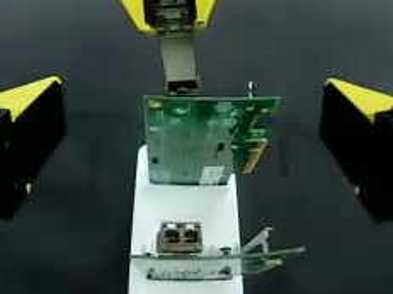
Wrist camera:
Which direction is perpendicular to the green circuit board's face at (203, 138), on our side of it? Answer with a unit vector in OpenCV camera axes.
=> x=0.00, y=0.90, z=-0.43
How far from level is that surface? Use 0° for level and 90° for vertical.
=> 89 deg.
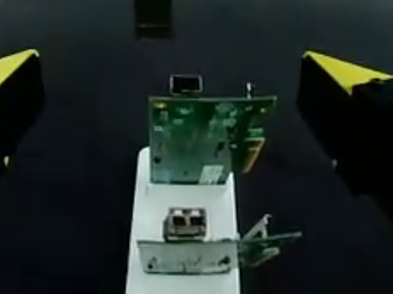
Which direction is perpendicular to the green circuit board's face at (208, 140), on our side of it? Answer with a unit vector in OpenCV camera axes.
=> x=0.03, y=0.88, z=-0.46
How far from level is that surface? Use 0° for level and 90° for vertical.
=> 90 deg.
